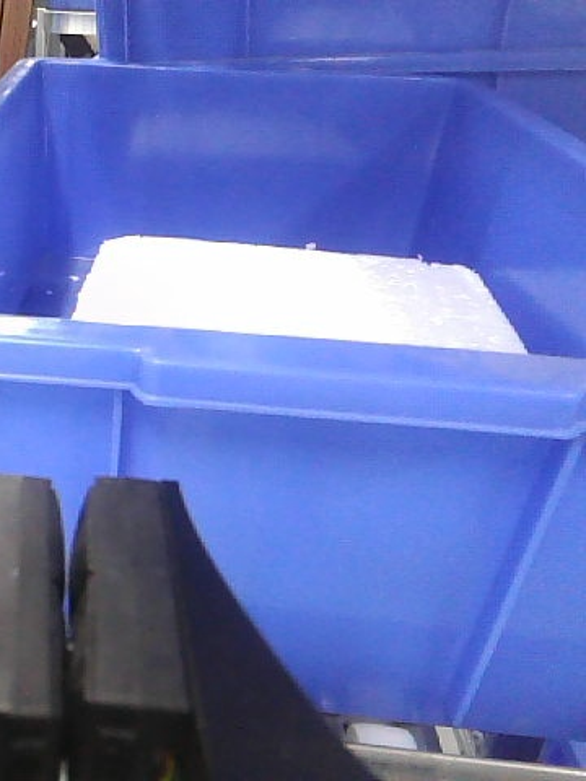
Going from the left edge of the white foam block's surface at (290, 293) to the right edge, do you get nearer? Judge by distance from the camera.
No.
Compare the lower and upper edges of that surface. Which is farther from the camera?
The upper edge.
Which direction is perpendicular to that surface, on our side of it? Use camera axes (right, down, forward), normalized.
(0.14, -0.85, -0.51)
